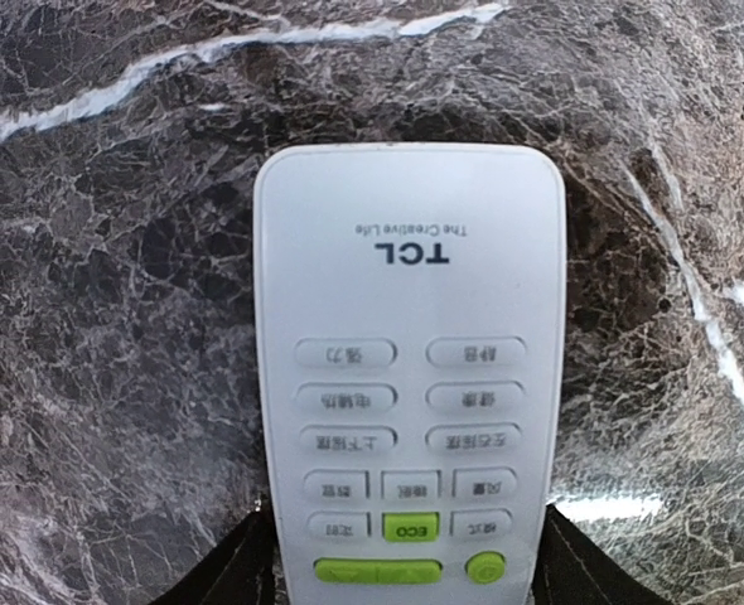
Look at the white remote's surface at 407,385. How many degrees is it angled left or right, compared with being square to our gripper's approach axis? right by 1°
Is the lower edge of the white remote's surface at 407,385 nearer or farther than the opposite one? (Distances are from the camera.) farther
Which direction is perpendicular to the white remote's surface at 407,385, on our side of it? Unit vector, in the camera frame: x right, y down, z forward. [-0.05, 0.10, -0.99]
